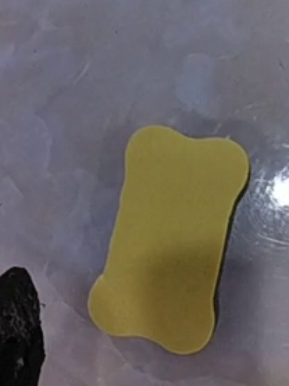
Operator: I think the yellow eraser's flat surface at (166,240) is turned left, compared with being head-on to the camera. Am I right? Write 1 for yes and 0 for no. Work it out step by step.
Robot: Normal (right, down, forward): (-0.22, -0.13, -0.97)
Result: 1
